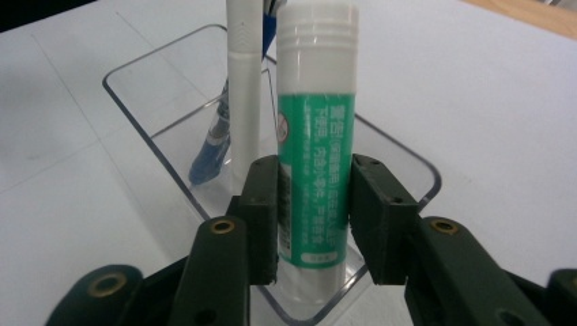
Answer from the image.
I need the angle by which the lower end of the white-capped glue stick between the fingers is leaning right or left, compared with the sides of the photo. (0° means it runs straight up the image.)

2° left

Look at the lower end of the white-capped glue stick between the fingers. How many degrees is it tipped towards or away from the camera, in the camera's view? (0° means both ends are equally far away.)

13° away from the camera

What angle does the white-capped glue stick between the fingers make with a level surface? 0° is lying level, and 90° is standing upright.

47°

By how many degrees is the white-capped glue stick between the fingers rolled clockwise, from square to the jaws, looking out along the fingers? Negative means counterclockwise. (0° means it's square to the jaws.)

1

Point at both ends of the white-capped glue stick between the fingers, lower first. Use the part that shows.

(310, 302) and (321, 0)

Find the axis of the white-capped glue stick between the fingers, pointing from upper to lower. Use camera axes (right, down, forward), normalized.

x=-0.02, y=0.98, z=0.21

